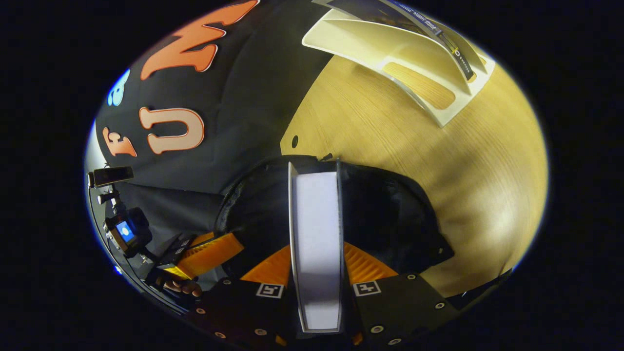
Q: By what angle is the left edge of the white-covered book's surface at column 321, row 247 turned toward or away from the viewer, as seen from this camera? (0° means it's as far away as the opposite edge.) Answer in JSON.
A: {"direction": "away", "degrees": 2}
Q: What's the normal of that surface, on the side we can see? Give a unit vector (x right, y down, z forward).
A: (-0.09, -0.31, -0.95)
